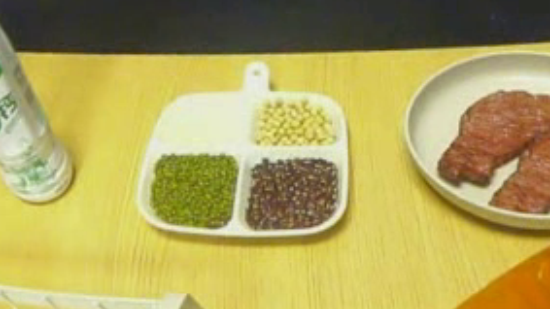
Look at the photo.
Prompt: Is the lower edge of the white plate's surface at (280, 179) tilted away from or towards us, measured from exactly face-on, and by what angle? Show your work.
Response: Normal (right, down, forward): (-0.15, -0.66, -0.73)
Result: 40° towards.

